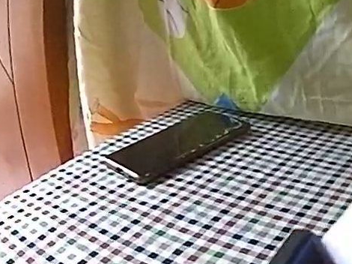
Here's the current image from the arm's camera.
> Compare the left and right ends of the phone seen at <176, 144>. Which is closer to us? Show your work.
Ends: right <243, 114>; left <111, 176>
Axis, left to right (right, down, forward): x=0.77, y=-0.32, z=0.55
Result: left
